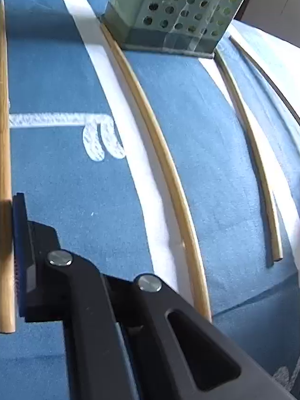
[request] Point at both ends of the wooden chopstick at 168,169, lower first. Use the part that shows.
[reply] 205,323 and 102,23
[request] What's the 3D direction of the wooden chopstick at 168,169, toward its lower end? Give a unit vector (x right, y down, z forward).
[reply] (0.28, 0.90, -0.34)
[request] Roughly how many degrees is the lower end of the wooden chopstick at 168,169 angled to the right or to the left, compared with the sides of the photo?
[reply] Right by 19°
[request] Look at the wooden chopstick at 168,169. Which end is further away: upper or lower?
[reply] Upper
